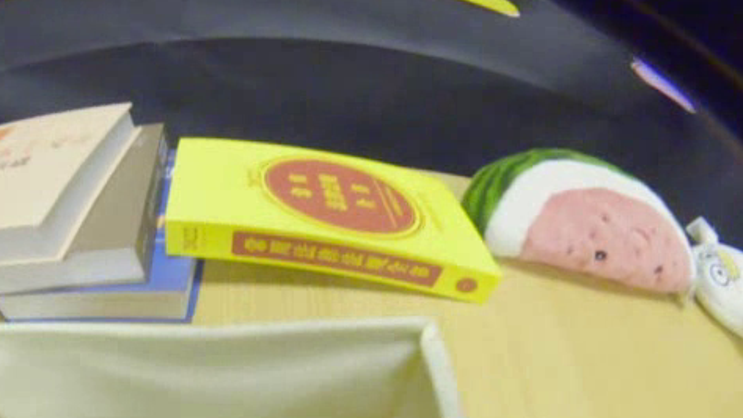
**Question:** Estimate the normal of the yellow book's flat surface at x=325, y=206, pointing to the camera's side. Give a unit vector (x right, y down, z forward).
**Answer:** (0.29, -0.82, -0.49)

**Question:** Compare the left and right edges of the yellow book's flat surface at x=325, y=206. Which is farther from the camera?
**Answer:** The right edge.

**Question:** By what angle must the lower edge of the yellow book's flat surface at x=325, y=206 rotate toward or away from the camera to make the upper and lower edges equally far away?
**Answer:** Turn it 58 degrees away from the camera.

